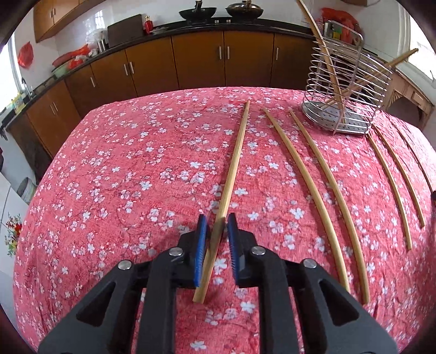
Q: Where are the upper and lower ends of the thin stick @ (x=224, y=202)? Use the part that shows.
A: (x=248, y=100) and (x=197, y=302)
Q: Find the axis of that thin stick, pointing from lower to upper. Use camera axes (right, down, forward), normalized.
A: (0.23, -0.78, 0.59)
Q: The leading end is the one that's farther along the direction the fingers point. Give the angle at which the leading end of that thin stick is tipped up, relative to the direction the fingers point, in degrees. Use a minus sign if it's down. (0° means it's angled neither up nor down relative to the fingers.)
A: 38
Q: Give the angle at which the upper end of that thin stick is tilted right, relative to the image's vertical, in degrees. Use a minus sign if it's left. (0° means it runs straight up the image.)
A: 14
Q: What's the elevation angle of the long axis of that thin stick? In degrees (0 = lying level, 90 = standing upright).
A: 1°
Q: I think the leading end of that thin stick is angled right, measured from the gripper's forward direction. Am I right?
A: yes
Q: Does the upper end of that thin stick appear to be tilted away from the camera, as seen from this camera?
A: yes
